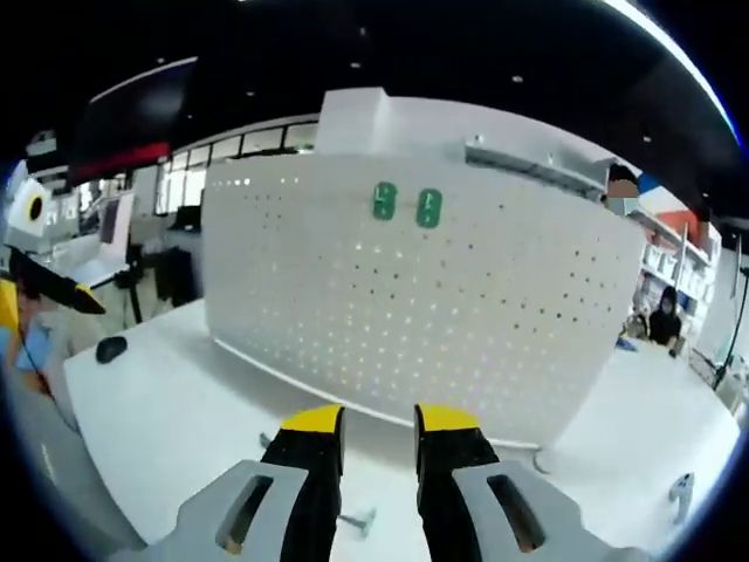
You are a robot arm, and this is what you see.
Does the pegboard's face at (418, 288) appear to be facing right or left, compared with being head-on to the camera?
Left.
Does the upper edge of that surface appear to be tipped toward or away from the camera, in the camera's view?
Toward the camera.
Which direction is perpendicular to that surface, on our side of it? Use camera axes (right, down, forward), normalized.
(-0.33, 0.23, -0.92)
